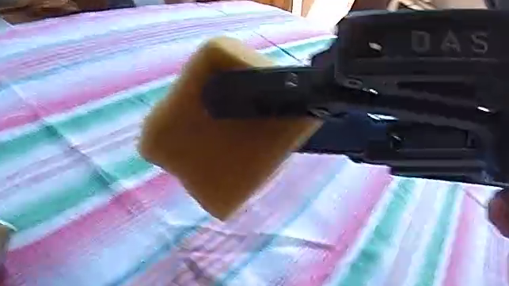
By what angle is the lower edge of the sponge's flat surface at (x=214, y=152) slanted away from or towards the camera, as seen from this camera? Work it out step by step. Normal (right, down, forward): (-0.32, 0.22, -0.92)
Result: 15 degrees away from the camera
